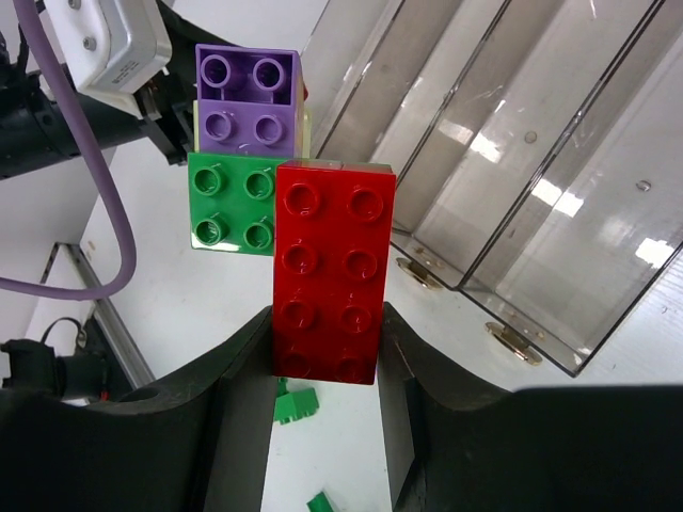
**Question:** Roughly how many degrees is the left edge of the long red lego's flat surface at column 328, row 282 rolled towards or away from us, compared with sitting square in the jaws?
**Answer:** Away by 2 degrees

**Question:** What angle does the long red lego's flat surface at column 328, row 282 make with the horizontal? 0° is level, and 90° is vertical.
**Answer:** 40 degrees

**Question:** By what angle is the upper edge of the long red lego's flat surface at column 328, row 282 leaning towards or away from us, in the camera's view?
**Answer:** Towards by 18 degrees

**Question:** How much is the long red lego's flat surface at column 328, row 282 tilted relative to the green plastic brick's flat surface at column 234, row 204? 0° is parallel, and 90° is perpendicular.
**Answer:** 2 degrees

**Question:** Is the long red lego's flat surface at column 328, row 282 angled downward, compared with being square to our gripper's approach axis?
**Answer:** No

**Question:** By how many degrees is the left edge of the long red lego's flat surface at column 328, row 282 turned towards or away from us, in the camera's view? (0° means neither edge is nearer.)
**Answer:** Away by 5 degrees

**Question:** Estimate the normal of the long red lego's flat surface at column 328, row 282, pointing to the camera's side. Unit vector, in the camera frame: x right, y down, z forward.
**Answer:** x=-0.05, y=0.25, z=-0.97

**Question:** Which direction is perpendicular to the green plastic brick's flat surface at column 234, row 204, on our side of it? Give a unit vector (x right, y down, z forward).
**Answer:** x=-0.08, y=0.24, z=-0.97

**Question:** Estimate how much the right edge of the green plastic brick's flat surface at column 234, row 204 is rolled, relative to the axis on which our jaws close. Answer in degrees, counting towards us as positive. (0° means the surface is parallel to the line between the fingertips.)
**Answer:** 4

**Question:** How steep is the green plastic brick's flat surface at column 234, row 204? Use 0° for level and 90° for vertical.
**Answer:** 38 degrees

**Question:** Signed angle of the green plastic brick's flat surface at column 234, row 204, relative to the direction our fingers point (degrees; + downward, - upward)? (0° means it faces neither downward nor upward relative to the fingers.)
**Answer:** -36

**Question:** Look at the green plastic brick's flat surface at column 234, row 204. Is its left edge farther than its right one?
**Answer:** Yes

